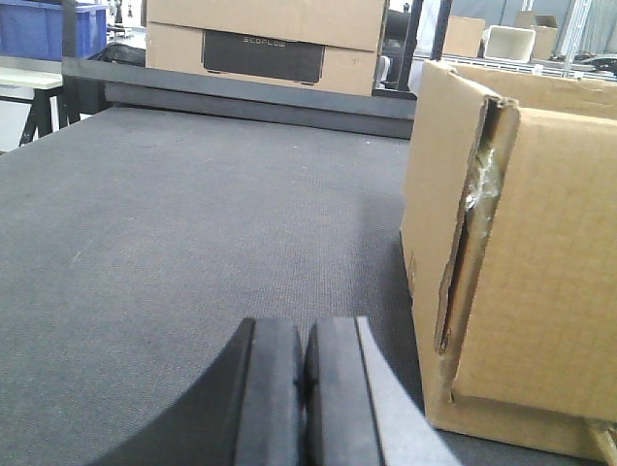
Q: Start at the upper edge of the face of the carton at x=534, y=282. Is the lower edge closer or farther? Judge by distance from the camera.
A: farther
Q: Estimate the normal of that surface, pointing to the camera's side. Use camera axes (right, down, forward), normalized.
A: (-0.13, 0.36, -0.93)
